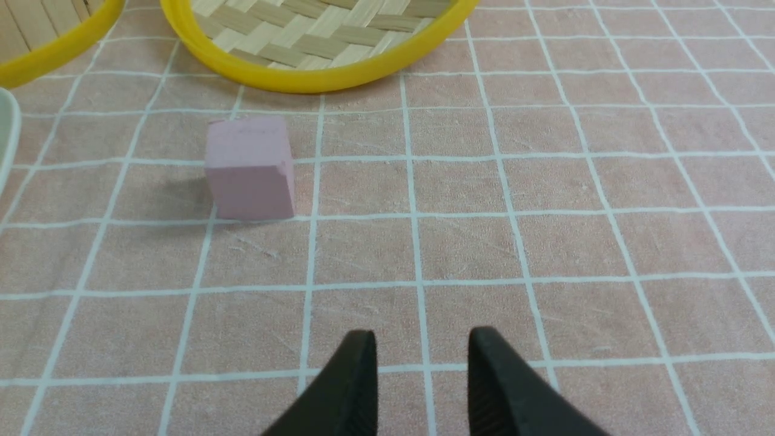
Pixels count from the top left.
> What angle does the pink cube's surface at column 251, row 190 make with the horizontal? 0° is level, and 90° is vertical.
88 degrees
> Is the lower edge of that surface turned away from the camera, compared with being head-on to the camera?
yep
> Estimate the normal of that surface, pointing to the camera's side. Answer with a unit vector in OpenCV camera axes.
[0.09, 0.73, -0.68]
